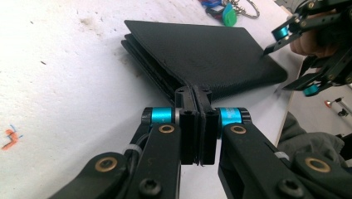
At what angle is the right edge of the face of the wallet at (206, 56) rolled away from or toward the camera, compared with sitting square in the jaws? 23 degrees away from the camera
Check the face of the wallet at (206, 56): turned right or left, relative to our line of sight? right
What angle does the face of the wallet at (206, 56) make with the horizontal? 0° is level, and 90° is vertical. 6 degrees
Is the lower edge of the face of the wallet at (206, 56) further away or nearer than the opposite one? nearer
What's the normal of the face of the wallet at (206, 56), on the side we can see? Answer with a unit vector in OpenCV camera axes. x=0.39, y=-0.58, z=-0.72
